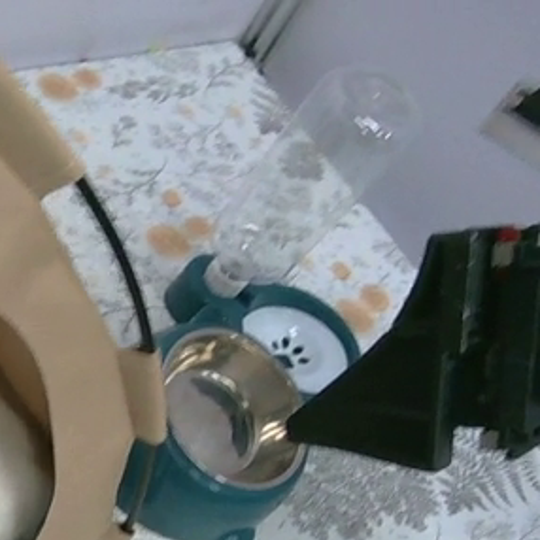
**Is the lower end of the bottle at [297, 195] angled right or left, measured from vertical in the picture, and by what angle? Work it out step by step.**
Ends: lower [215, 294]; upper [394, 79]
Result: 40 deg left

